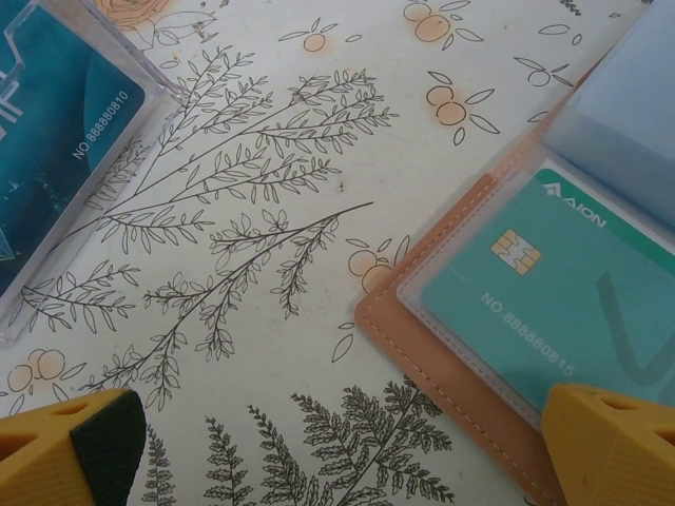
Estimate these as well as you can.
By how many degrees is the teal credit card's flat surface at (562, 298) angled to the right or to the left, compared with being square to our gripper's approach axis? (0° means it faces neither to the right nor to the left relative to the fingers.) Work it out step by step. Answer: Normal (right, down, forward): [-0.13, -0.31, -0.94]
Fingers: [0.00, -0.43, 0.90]
Result: 9 degrees left
